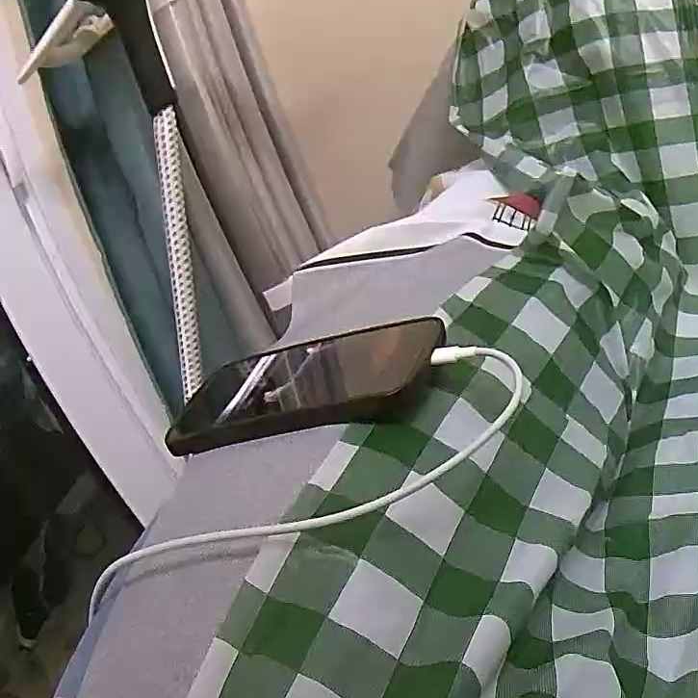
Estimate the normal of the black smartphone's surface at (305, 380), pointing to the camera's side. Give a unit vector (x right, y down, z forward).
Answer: [-0.35, -0.84, -0.42]
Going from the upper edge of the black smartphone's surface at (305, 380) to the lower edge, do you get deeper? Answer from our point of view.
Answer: No
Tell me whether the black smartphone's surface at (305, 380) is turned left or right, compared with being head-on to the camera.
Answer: Left
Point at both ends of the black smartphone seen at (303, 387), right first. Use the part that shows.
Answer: (447, 354) and (163, 428)
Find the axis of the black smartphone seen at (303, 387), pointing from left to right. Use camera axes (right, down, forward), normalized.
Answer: [0.90, -0.17, -0.40]
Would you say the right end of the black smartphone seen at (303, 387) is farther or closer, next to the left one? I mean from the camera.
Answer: Closer
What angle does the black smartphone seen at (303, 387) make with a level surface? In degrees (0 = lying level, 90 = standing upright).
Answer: 7°
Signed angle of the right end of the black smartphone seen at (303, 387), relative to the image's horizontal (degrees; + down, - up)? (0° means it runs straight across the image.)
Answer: -15
